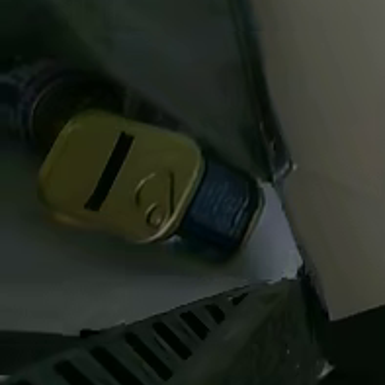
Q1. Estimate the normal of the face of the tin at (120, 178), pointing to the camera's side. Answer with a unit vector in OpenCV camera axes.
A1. x=-0.68, y=-0.37, z=-0.64

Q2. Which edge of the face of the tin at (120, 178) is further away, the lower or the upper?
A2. Upper.

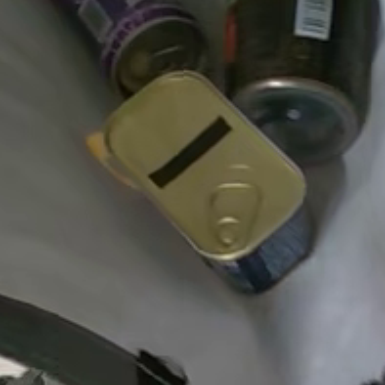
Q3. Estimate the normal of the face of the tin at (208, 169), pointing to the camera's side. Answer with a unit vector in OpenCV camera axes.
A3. x=-0.31, y=-0.50, z=-0.81

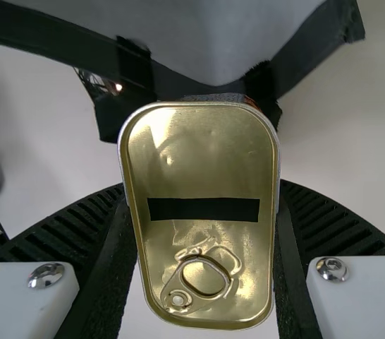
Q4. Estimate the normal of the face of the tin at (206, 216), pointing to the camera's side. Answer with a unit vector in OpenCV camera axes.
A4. x=-0.18, y=0.26, z=-0.95

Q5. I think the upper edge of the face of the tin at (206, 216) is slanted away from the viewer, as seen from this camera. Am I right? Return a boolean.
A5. False

